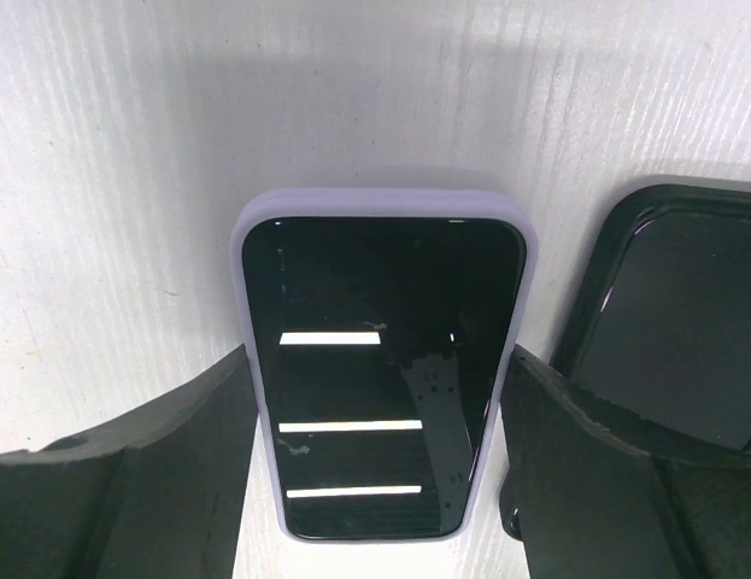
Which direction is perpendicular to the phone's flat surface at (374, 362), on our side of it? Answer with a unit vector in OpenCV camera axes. [0.02, 0.53, -0.85]
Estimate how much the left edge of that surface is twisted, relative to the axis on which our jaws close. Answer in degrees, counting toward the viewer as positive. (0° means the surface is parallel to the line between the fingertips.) 3
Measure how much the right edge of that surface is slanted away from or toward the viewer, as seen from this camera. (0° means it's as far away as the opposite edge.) Away from the viewer by 2 degrees.
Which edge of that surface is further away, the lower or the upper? The lower edge.
